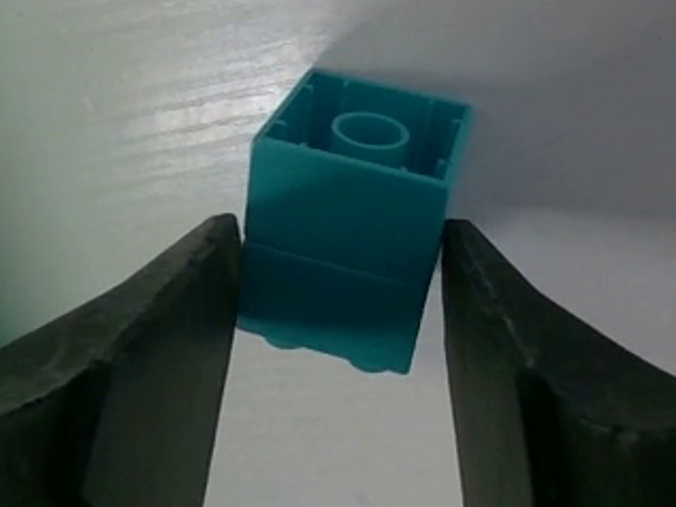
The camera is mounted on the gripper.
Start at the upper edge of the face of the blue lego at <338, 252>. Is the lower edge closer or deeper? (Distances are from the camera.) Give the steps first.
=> Normal (right, down, forward): x=-0.19, y=0.53, z=-0.82
Result: deeper
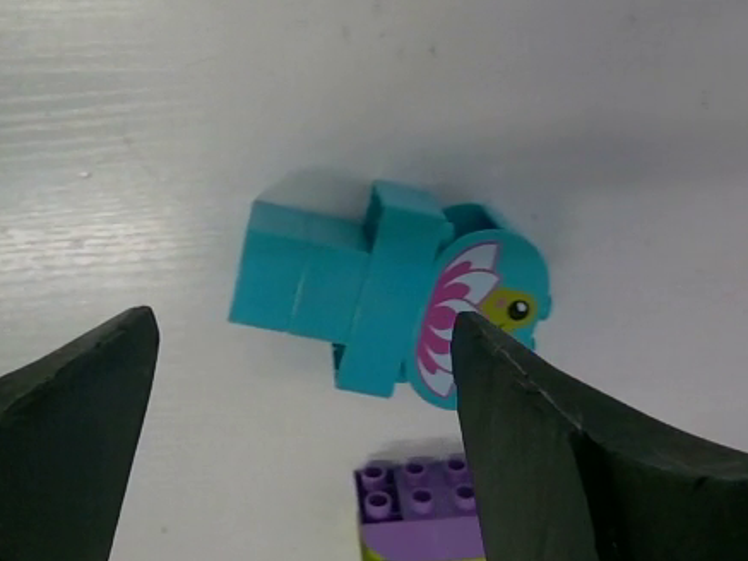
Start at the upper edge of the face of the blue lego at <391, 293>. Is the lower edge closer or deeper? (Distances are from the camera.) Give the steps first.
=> Normal (right, down, forward): x=0.12, y=0.35, z=-0.93
Result: deeper
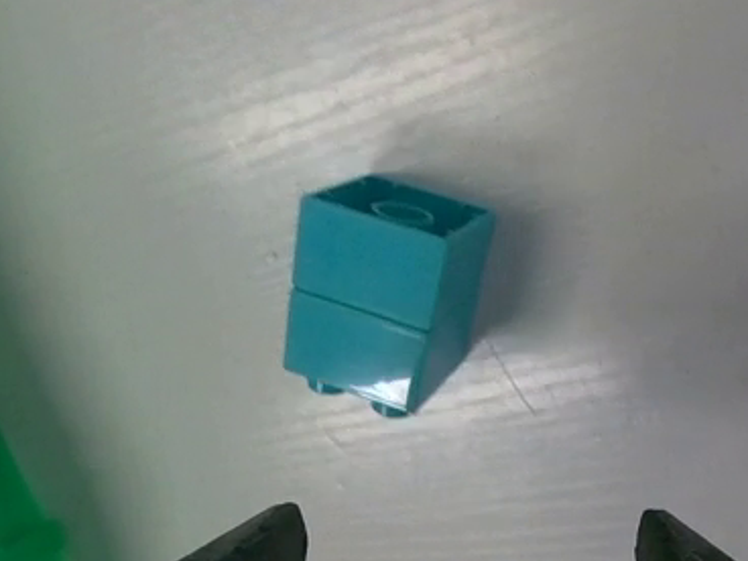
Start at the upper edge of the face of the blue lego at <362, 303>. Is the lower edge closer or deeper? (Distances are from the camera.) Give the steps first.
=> Normal (right, down, forward): x=-0.42, y=0.22, z=-0.88
Result: deeper
